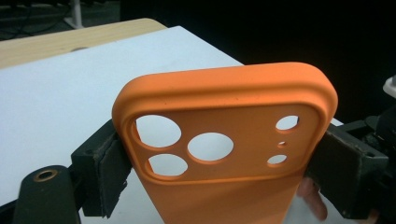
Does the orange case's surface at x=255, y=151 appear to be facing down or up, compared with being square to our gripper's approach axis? Down.
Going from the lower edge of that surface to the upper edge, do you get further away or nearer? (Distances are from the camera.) Nearer.
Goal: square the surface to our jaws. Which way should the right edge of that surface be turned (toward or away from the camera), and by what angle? 0 degrees.
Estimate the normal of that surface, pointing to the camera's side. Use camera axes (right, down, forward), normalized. (0.00, 0.62, -0.78)
